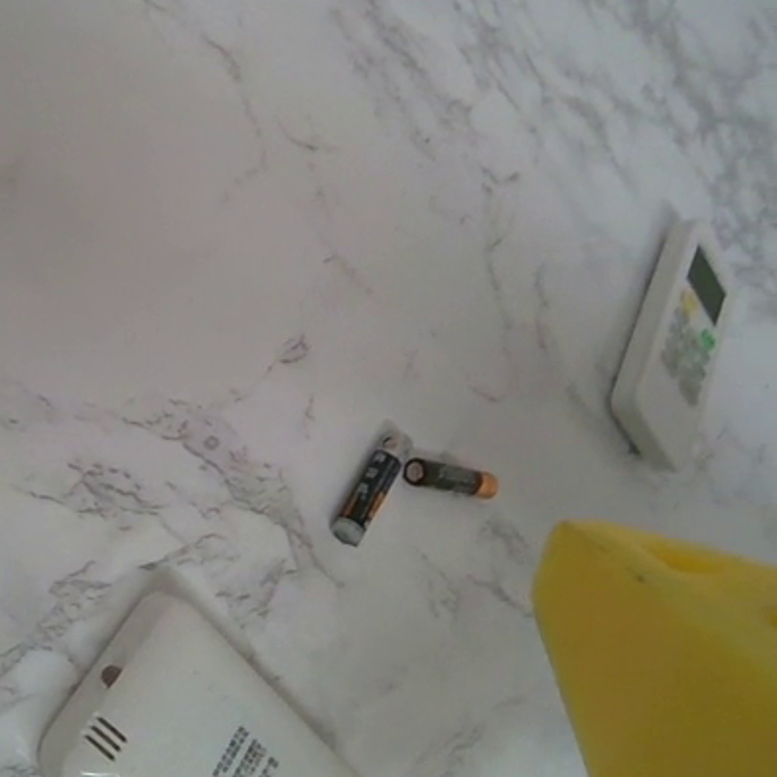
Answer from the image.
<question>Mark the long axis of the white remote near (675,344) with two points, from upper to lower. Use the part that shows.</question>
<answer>(704,222) and (646,462)</answer>
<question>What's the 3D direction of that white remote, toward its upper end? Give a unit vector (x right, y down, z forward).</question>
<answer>(0.34, -0.83, 0.44)</answer>
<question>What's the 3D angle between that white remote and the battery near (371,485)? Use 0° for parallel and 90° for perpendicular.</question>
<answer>10°</answer>
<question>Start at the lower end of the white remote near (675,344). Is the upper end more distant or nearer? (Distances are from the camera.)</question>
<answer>more distant</answer>
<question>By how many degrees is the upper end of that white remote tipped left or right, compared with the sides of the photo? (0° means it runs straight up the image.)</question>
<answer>right by 14°</answer>
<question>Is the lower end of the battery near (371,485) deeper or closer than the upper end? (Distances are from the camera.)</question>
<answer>closer</answer>
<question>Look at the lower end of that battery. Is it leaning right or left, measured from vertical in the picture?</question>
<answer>left</answer>
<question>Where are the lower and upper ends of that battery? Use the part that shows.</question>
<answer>(341,540) and (402,430)</answer>
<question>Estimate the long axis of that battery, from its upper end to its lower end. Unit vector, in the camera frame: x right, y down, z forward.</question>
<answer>(-0.41, 0.72, -0.55)</answer>
